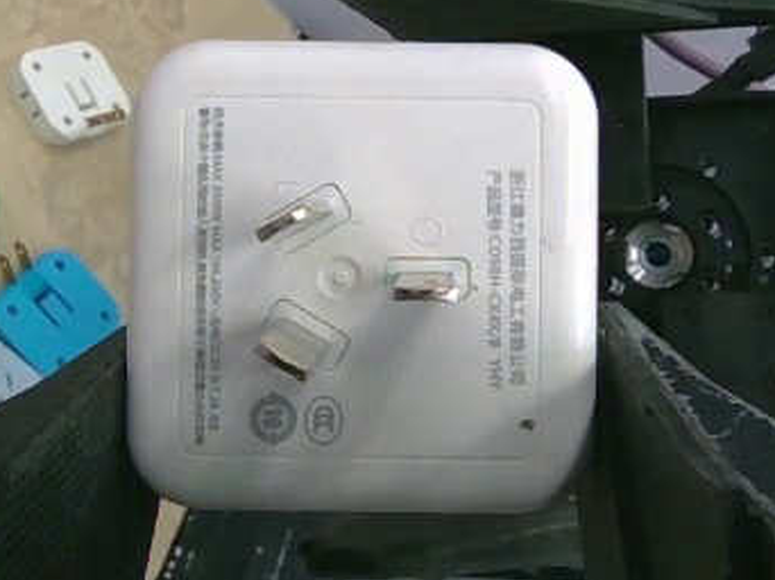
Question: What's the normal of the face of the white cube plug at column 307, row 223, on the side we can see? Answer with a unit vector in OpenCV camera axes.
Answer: (-0.06, 0.03, -1.00)

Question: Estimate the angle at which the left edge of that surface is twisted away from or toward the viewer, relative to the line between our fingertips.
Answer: away from the viewer by 1 deg

